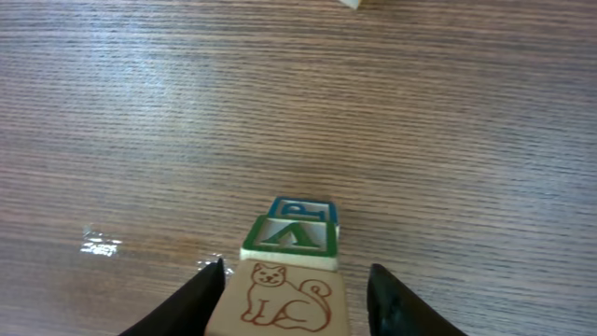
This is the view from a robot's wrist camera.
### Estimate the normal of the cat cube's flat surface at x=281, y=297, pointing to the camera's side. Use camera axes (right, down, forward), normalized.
x=0.09, y=-0.95, z=-0.29

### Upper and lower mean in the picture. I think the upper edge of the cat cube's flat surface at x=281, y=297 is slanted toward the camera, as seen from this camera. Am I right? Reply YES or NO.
NO

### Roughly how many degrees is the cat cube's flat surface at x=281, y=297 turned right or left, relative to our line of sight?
Right by 6°

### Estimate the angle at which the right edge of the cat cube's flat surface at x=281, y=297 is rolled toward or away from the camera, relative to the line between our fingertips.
Away from the camera by 5°

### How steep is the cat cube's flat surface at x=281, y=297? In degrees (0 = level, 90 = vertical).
85°

